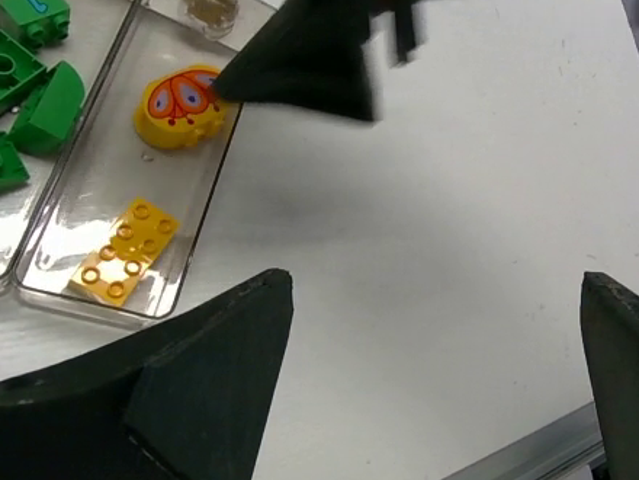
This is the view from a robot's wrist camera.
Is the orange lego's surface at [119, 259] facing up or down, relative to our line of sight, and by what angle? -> 12° up
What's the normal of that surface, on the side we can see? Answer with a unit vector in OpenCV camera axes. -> x=0.32, y=-0.23, z=-0.92
